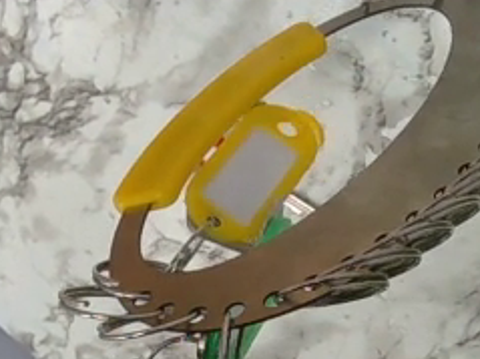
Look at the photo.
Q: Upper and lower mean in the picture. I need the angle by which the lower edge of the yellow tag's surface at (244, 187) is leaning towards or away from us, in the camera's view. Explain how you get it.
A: Normal (right, down, forward): x=0.07, y=-0.48, z=-0.88
Result: 28 degrees towards
